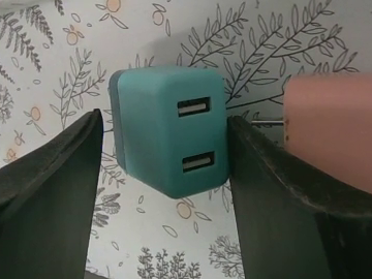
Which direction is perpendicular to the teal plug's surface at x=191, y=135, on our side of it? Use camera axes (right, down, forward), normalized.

[0.45, 0.20, -0.87]

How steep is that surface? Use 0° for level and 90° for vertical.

61°

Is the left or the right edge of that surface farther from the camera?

right

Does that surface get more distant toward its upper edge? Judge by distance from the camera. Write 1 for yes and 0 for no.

0

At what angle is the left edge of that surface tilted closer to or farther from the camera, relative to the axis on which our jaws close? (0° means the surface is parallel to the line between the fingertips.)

closer by 25°

